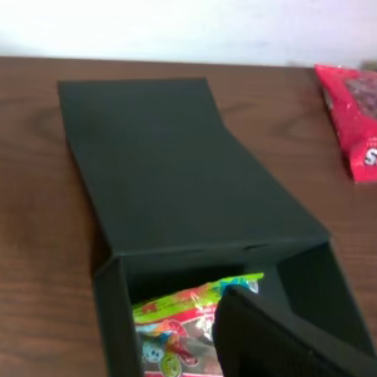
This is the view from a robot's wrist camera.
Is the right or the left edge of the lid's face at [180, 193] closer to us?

The left edge.

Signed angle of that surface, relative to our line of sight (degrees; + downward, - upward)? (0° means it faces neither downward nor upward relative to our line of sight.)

-51

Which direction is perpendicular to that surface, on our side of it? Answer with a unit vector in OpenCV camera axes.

(0.27, -0.76, -0.60)

